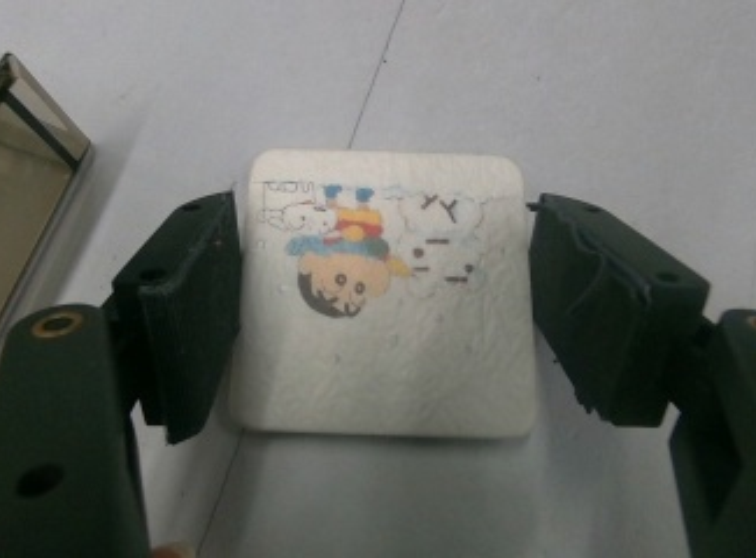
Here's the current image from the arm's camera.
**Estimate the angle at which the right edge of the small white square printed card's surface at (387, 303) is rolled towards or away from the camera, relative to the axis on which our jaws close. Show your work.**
Normal (right, down, forward): [0.06, -0.24, -0.97]
Line between the fingertips: [1.00, 0.00, 0.05]
Result: 0 degrees

